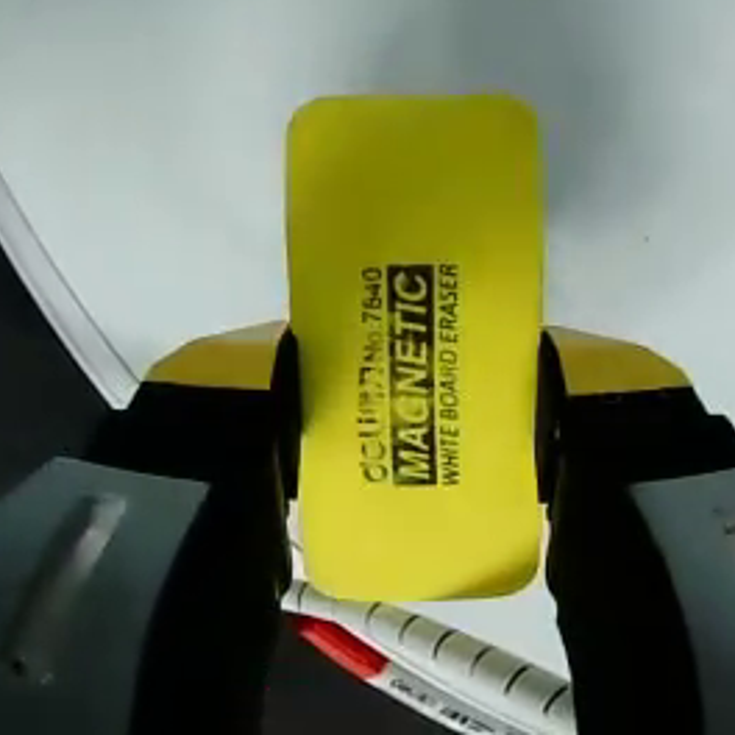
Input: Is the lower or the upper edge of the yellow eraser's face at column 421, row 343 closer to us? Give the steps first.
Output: Normal (right, down, forward): [-0.10, 0.23, -0.97]
Result: upper
